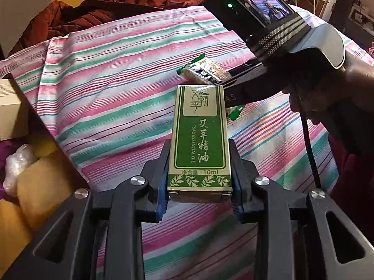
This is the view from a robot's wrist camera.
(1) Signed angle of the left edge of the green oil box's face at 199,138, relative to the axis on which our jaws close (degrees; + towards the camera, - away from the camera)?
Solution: -1
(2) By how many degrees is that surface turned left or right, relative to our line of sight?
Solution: 0°.
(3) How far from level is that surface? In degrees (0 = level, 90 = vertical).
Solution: 10°.
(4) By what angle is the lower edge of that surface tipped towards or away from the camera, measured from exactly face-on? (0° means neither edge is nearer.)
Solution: Towards by 23°.
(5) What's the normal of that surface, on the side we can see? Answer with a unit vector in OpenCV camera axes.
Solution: [-0.05, -0.39, -0.92]
